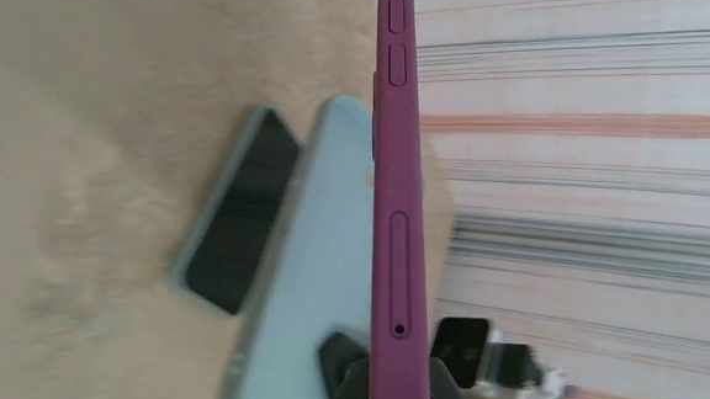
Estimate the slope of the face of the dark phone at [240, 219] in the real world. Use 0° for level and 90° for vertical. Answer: 1°
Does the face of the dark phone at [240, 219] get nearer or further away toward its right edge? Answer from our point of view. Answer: Further away
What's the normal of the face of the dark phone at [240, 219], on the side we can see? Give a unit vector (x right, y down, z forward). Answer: x=0.87, y=0.09, z=-0.48
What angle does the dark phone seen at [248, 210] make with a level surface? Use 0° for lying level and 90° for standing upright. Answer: 1°
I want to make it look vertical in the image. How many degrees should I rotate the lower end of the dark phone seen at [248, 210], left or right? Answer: Turn it 23° right
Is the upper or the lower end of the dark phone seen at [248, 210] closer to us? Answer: Lower
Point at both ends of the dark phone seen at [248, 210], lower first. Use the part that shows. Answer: [208, 305] and [287, 117]
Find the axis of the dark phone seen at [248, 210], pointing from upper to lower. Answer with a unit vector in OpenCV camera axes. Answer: x=-0.29, y=0.88, z=-0.37
